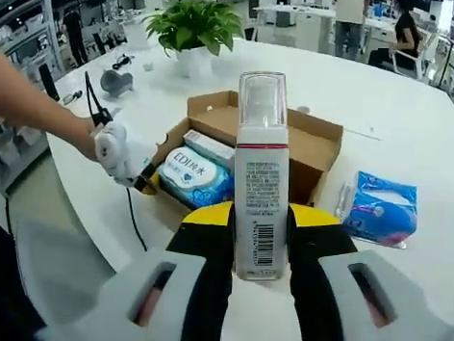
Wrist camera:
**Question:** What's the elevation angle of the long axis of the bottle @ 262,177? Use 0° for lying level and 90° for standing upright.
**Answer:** 41°

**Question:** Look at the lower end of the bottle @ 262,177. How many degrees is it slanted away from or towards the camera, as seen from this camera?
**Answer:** away from the camera by 6°

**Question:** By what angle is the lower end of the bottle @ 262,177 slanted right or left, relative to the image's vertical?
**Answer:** left by 2°

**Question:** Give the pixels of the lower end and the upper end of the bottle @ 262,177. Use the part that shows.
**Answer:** 257,280 and 265,72

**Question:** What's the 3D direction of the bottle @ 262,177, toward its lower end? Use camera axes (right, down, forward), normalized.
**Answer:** (-0.05, 1.00, 0.05)

